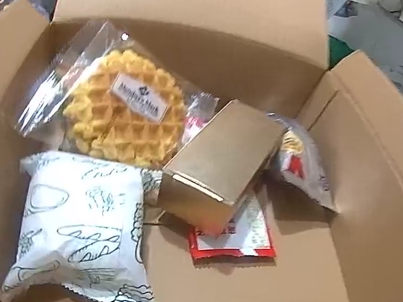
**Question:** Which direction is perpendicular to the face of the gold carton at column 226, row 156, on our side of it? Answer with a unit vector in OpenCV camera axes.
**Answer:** x=0.25, y=-0.70, z=-0.67

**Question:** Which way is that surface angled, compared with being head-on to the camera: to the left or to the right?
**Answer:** right

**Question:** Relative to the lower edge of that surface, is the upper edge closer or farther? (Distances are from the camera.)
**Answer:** farther

